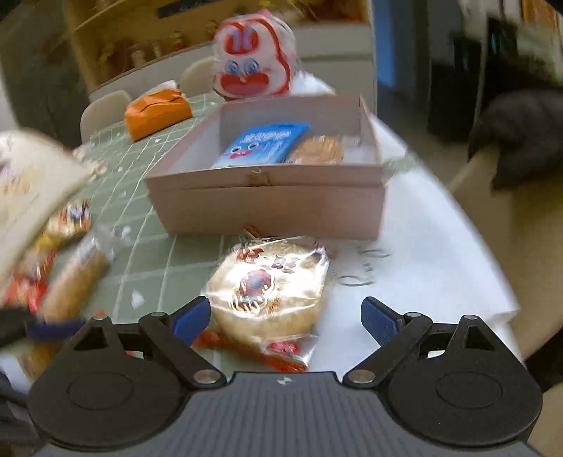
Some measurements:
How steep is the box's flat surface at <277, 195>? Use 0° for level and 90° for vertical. 85 degrees
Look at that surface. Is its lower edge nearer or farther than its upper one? Farther
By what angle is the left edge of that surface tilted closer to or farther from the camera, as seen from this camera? 13 degrees farther from the camera
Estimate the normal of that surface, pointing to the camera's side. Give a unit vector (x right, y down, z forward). (-0.18, 0.63, -0.76)
